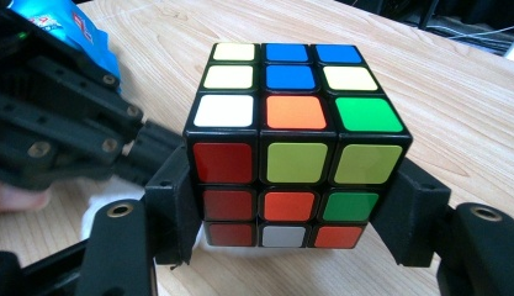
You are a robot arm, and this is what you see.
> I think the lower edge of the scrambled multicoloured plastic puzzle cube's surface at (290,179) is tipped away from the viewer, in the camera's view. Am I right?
Yes
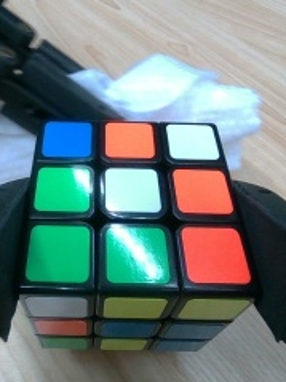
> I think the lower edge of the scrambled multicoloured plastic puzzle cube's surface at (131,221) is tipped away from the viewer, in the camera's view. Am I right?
No
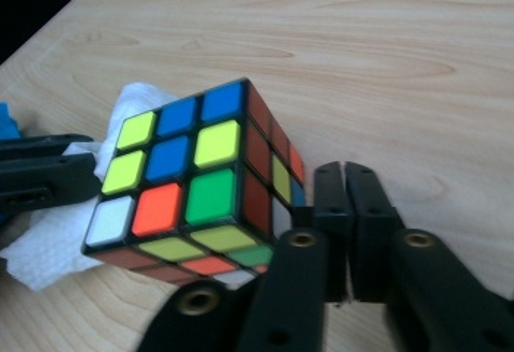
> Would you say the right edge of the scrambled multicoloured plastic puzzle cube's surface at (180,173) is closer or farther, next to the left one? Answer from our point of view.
Closer
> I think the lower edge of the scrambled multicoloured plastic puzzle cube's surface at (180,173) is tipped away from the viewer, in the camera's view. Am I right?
No
